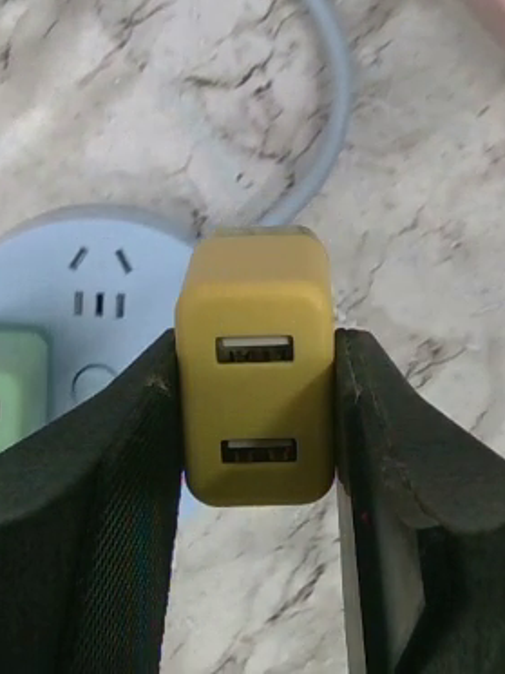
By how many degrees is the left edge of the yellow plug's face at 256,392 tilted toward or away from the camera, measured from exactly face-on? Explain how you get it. Normal (right, down, forward): [-0.06, 0.28, -0.96]
Result: 4° away
